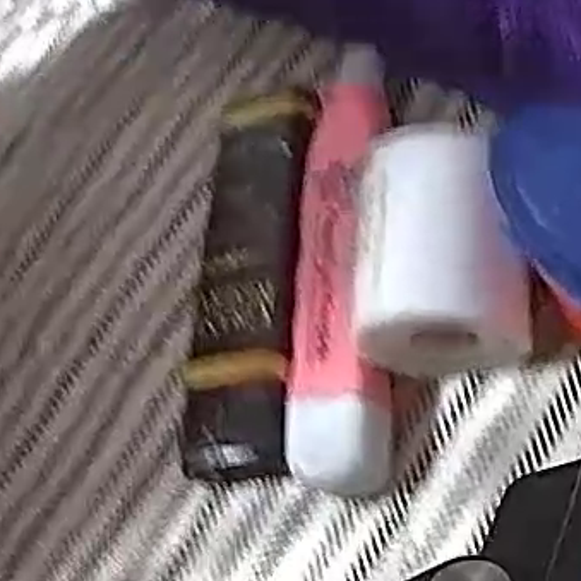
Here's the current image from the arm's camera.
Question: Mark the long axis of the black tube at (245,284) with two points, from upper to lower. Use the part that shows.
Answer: (271,83) and (232,486)

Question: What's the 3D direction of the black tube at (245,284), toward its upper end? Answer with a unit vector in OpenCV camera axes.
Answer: (0.08, -0.88, 0.46)

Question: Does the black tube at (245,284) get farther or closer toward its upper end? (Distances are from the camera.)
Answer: Farther.

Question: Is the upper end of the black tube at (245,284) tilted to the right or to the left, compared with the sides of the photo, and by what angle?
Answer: Right by 6 deg.

